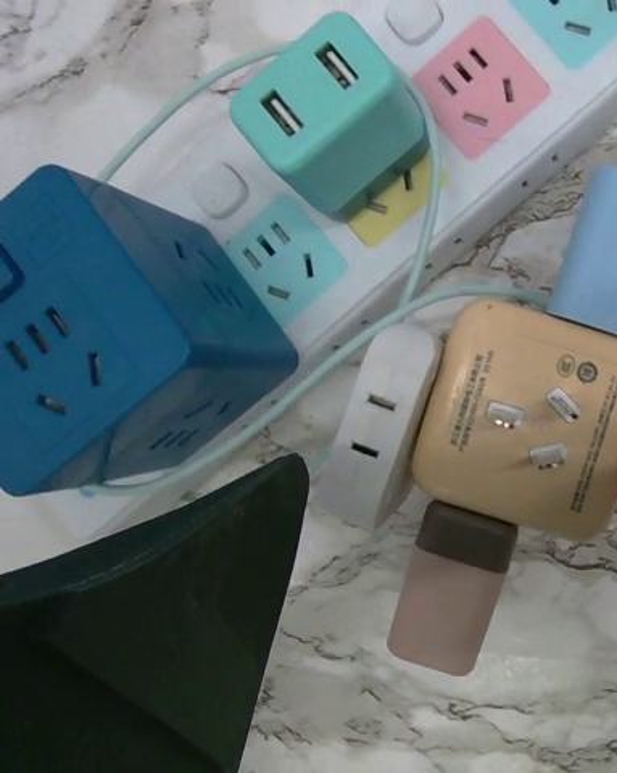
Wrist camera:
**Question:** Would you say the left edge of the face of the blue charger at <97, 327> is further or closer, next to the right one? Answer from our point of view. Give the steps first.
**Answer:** Normal (right, down, forward): [-0.37, 0.00, -0.93]
Result: further

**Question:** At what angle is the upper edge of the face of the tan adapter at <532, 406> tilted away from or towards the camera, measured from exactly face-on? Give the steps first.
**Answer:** Normal (right, down, forward): [-0.34, 0.02, -0.94]
Result: 3° towards

